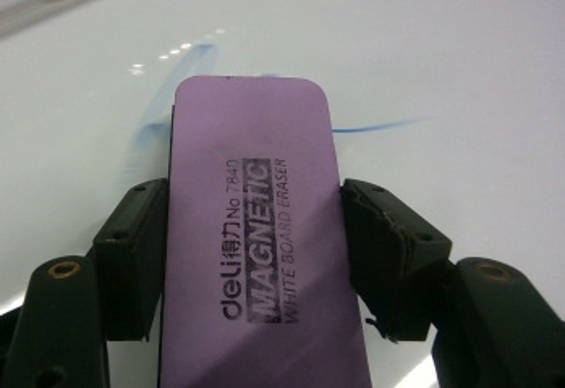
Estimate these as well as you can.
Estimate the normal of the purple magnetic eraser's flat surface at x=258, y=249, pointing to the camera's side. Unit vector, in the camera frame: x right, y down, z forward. [0.19, -0.41, -0.89]
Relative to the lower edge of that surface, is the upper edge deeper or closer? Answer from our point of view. Deeper.
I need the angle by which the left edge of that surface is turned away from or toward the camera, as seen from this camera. Toward by 8°.
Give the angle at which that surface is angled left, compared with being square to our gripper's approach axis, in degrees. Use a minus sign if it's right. -3
